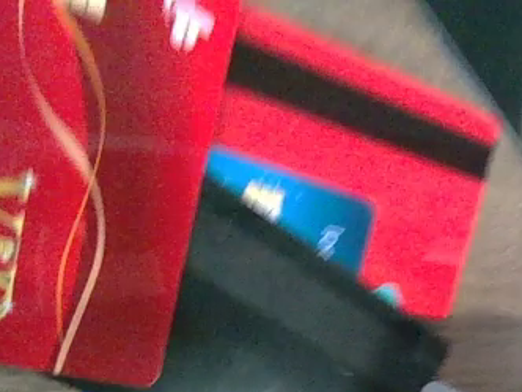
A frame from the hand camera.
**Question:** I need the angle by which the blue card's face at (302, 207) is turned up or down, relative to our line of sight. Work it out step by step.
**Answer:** Normal (right, down, forward): [0.25, -0.03, -0.97]
Result: Up by 1°.

